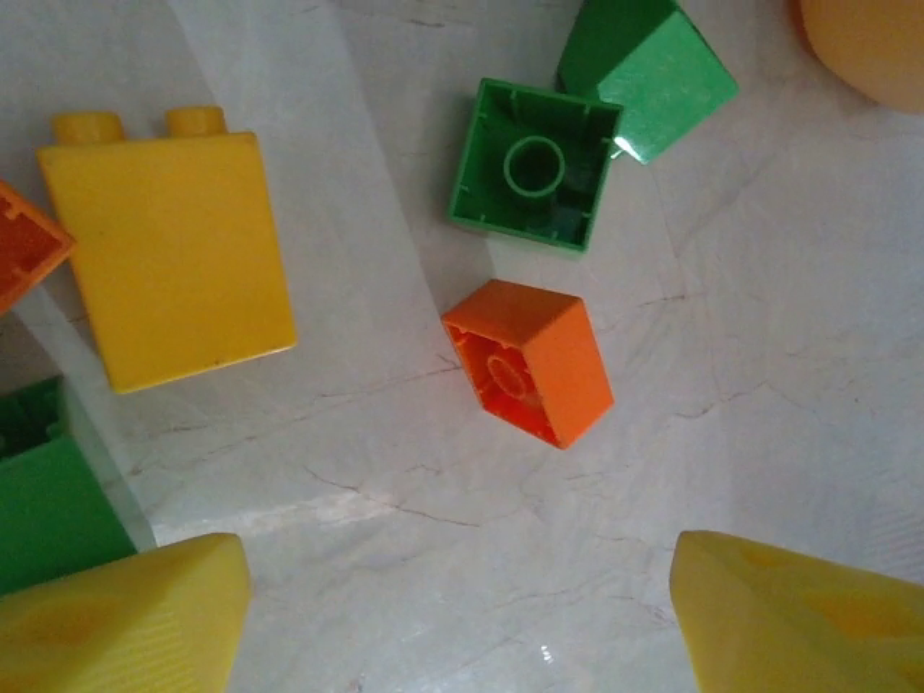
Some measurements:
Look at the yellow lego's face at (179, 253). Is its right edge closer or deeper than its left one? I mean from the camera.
Deeper

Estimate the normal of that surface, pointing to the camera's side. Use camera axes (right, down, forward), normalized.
[0.58, 0.24, -0.78]

